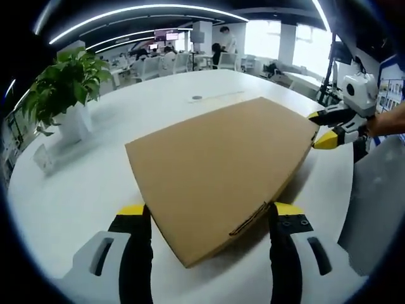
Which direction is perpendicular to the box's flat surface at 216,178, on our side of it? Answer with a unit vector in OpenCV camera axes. [-0.02, -0.74, -0.68]
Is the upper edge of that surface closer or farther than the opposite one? Farther
